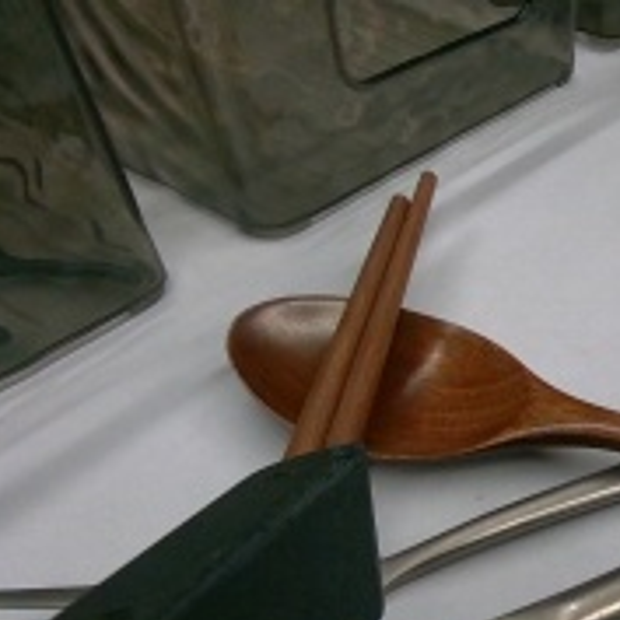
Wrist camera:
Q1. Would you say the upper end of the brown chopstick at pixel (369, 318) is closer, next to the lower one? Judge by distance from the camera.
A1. no

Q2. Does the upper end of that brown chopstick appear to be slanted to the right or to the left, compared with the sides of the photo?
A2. to the right

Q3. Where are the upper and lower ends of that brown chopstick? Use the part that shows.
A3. (422, 170) and (317, 466)

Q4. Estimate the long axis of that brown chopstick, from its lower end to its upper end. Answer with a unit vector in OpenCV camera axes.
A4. [0.28, -0.68, 0.68]

